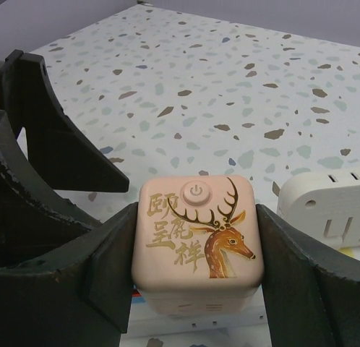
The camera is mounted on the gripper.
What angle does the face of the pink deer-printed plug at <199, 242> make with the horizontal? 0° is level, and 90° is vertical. 10 deg
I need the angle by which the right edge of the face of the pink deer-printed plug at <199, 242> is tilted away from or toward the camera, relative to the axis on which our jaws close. 0 deg
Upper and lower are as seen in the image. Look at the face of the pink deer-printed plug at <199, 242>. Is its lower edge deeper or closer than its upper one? closer
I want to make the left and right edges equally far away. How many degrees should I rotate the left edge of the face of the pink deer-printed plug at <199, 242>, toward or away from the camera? 0 deg
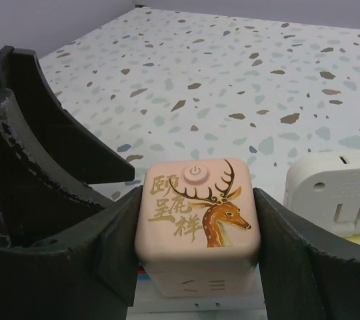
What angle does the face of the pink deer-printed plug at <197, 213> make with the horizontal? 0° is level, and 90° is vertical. 5 deg
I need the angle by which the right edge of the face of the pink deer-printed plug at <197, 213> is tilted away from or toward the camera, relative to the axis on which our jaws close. toward the camera by 2 deg
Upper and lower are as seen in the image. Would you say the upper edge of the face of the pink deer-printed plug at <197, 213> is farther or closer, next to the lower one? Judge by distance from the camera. farther
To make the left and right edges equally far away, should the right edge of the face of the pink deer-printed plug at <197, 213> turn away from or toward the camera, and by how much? turn it away from the camera by 4 deg
